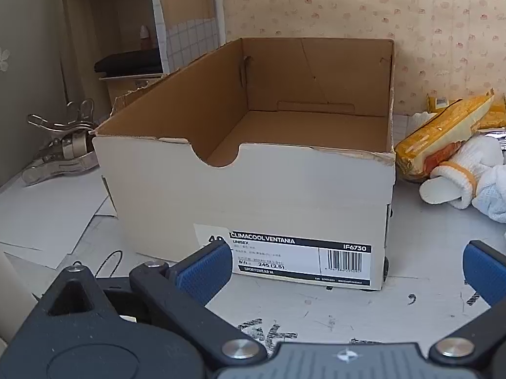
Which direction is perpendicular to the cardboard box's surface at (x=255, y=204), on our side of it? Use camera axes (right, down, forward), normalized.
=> x=-0.33, y=0.56, z=-0.76
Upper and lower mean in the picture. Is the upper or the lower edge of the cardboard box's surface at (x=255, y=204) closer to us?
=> Upper
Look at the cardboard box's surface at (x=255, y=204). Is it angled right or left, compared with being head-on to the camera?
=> Left
